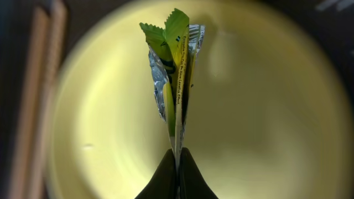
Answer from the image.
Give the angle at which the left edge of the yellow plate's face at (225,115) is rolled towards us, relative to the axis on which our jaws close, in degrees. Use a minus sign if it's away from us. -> -5
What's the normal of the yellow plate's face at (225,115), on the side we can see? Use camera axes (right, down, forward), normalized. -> (-0.08, -0.14, -0.99)
